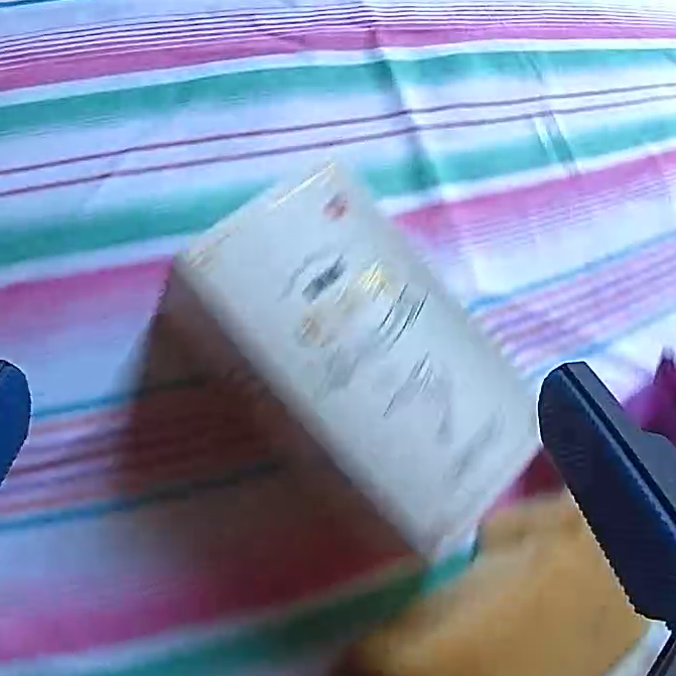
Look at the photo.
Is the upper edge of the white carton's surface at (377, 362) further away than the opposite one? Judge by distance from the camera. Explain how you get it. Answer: Normal (right, down, forward): (0.31, -0.22, -0.92)
Result: yep
